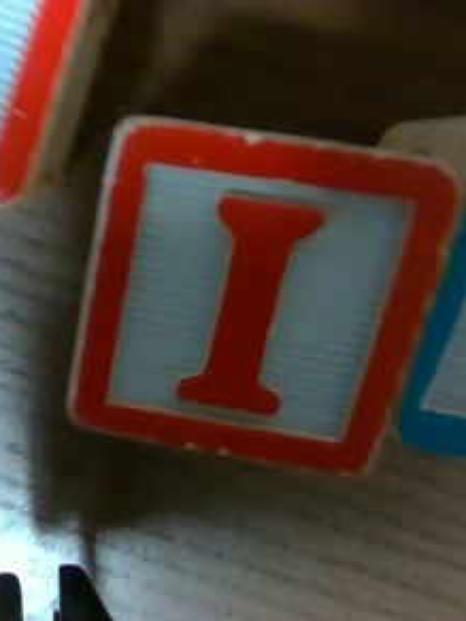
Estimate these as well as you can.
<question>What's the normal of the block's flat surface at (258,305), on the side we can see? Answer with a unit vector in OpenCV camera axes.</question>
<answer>x=0.13, y=0.22, z=-0.97</answer>
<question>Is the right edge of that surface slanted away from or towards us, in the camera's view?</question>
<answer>away from us</answer>
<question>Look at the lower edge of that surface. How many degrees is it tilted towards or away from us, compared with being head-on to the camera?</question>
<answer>13° away from us</answer>
